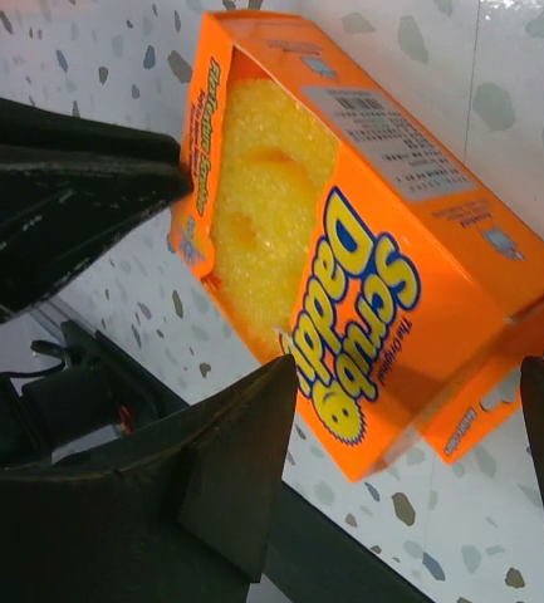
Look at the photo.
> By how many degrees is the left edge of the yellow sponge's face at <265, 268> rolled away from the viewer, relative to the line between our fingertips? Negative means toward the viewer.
41
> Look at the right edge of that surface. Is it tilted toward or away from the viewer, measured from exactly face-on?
Toward
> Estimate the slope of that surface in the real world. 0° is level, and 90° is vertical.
3°
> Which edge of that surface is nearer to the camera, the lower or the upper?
The upper edge
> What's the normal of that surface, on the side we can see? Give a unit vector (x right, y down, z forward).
(-0.82, 0.28, -0.50)
